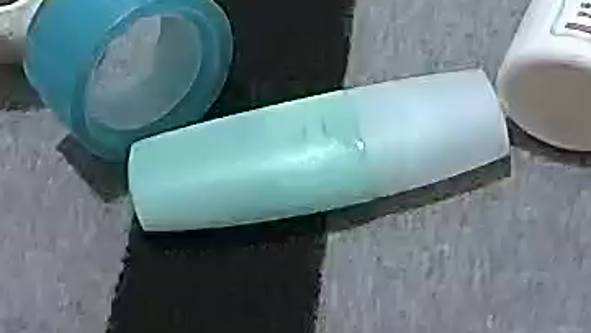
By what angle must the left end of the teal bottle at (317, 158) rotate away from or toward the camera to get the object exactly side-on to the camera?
Turn it away from the camera by 3°.
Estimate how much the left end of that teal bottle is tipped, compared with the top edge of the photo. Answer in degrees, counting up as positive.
-12
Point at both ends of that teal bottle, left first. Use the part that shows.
(127, 194) and (504, 113)
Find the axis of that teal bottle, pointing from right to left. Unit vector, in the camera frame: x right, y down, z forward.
x=-0.98, y=0.21, z=-0.03
